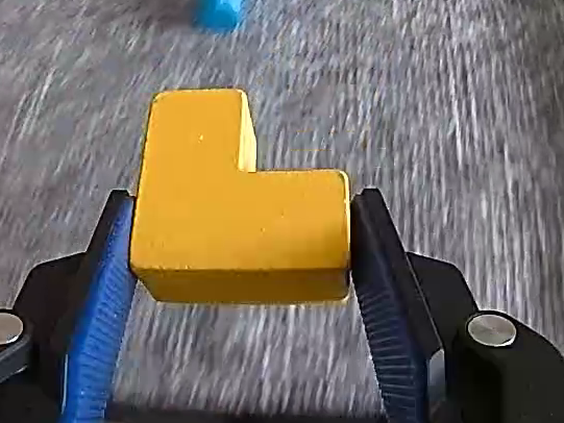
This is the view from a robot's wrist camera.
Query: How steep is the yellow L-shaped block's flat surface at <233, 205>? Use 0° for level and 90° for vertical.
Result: 5°
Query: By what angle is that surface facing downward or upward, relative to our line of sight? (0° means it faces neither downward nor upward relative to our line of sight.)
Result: 28° upward
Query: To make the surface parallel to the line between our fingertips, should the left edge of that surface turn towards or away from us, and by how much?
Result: turn it 8° towards us
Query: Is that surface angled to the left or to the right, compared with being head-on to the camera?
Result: to the left
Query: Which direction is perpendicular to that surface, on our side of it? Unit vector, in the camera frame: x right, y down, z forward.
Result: (-0.07, -0.45, -0.89)
